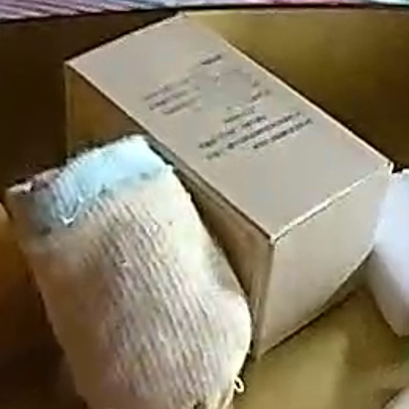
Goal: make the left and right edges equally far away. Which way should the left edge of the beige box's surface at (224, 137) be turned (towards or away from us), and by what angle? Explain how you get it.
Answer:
Normal (right, down, forward): x=0.07, y=-0.72, z=-0.69
Result: turn it 8 deg away from us
